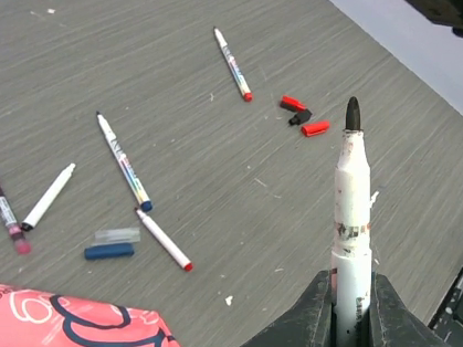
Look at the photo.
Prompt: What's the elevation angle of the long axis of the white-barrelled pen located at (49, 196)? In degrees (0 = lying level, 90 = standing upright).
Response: 2 deg

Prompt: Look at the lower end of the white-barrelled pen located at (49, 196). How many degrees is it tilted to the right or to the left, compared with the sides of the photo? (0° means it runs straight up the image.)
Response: 37 deg left

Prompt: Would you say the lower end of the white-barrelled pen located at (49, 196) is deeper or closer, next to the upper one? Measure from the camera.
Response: closer

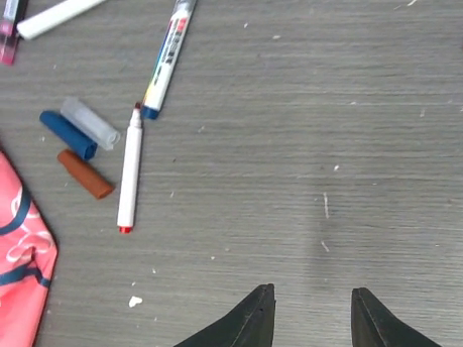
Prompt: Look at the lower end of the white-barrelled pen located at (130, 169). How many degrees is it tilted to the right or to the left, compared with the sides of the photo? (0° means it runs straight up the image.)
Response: 6 deg left

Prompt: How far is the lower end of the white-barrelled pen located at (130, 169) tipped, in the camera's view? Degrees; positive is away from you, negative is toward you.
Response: 0

